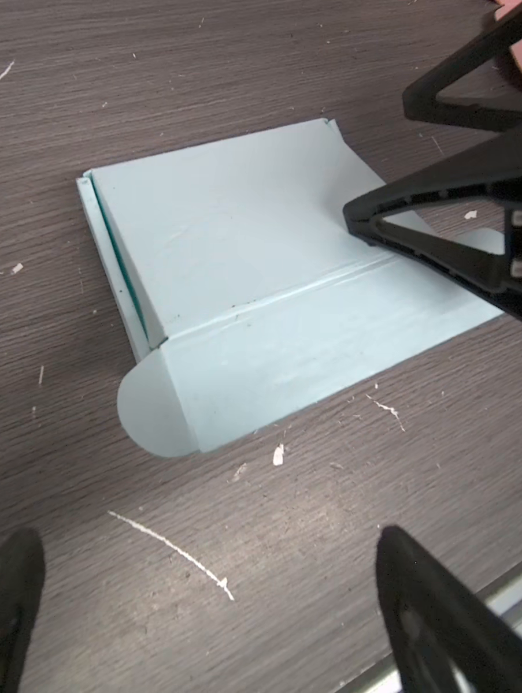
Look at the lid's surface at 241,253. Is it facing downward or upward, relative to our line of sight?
Up.
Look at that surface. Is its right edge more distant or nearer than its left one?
More distant.
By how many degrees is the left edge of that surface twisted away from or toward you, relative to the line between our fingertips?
Toward by 2°.
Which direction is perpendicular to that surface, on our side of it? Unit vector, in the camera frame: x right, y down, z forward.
[0.15, -0.57, -0.81]
